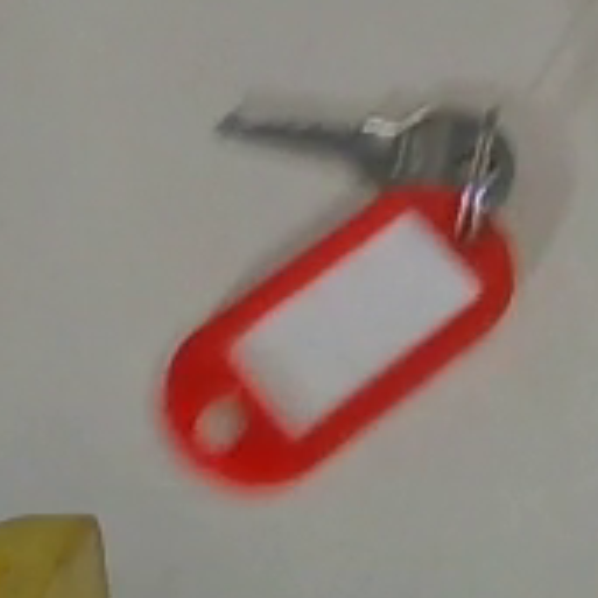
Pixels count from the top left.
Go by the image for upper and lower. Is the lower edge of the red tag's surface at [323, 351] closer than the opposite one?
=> yes
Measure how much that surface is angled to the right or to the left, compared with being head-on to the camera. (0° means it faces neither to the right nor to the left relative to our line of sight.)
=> 2 degrees right
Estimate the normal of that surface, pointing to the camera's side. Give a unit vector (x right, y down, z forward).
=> [0.02, -0.38, -0.93]
